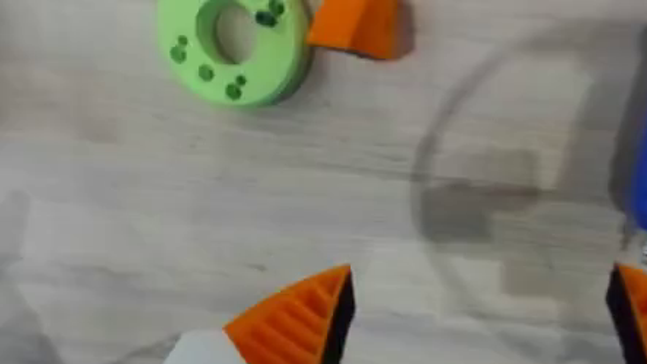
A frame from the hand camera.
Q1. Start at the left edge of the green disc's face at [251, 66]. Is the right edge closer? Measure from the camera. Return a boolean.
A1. True

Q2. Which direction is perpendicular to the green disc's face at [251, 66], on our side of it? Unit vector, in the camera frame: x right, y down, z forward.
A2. (-0.35, 0.15, -0.92)

